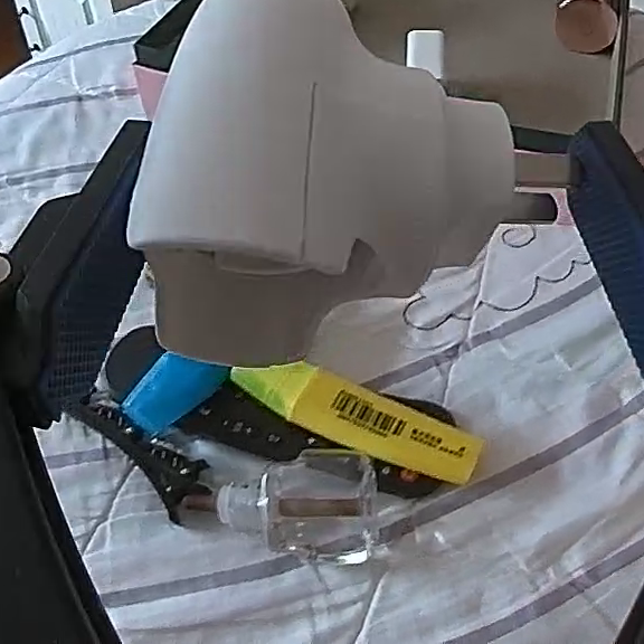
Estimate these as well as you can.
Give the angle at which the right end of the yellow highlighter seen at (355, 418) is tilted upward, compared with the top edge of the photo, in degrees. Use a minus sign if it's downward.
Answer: -22
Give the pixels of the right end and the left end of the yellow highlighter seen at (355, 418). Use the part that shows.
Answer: (479, 463) and (235, 362)
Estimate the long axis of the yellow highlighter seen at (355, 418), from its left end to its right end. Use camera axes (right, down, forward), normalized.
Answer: [0.90, 0.41, -0.16]
